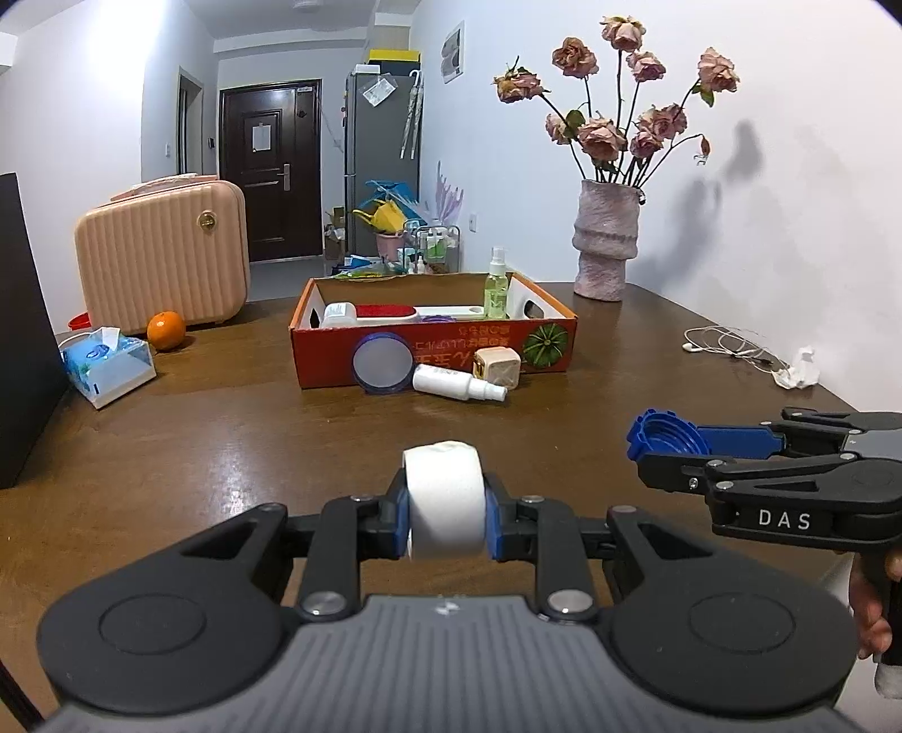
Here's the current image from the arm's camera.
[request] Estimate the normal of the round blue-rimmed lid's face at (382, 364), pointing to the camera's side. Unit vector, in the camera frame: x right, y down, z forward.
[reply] x=0.07, y=0.44, z=-0.90
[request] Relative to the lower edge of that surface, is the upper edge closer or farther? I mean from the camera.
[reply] Closer
